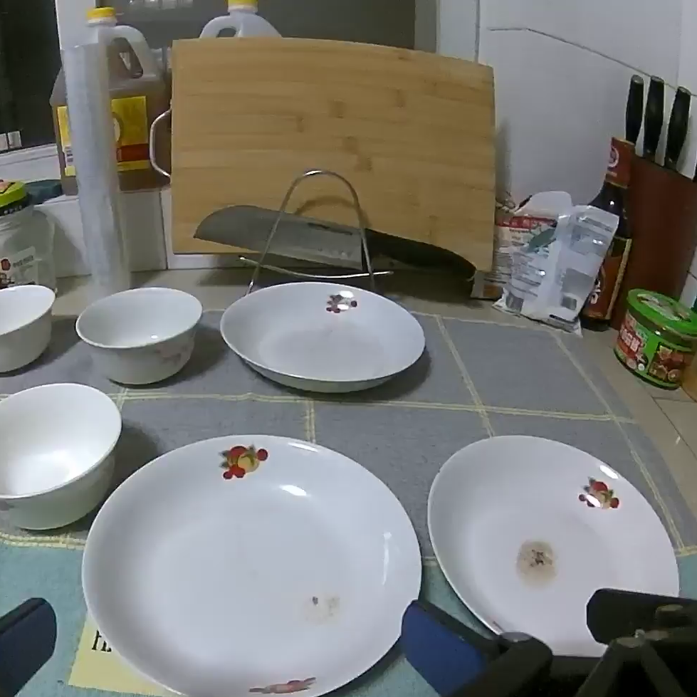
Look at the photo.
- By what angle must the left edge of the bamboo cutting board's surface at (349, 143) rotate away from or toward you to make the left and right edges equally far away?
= Turn it away from me by 9 deg.
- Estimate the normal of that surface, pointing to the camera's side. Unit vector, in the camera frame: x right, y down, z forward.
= x=0.15, y=0.30, z=-0.94
